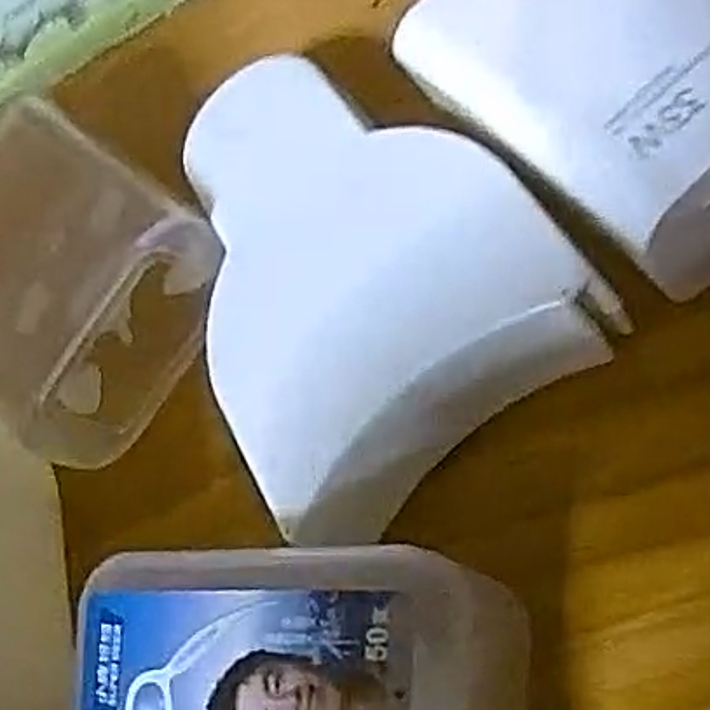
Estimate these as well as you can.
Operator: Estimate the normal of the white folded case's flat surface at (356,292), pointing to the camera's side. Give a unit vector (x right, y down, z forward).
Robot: x=-0.51, y=-0.37, z=-0.78
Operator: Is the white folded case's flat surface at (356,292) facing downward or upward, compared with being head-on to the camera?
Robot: up
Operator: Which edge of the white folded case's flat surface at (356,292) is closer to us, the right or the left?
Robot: right
